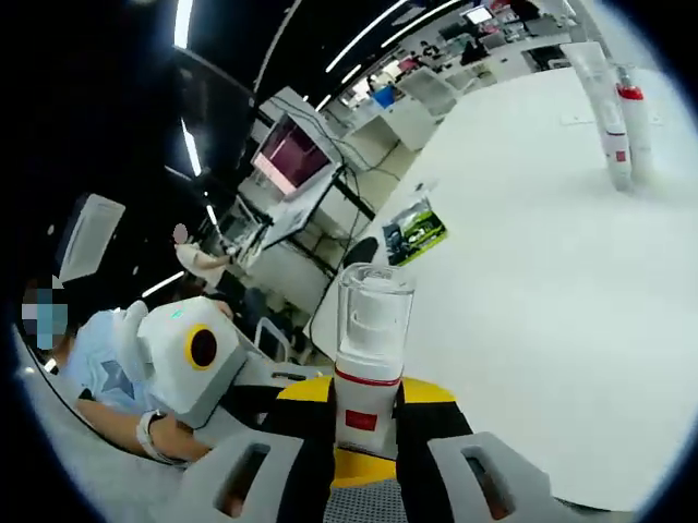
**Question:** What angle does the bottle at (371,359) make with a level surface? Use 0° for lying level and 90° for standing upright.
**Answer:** 38 degrees

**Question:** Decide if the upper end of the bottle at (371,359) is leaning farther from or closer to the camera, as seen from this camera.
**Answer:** Closer

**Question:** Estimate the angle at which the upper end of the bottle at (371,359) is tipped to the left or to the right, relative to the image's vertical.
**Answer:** Right by 6 degrees

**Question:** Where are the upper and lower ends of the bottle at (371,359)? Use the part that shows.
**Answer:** (379,264) and (360,452)

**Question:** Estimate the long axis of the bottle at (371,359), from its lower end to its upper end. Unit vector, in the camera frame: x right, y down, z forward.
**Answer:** (0.05, -0.98, -0.19)

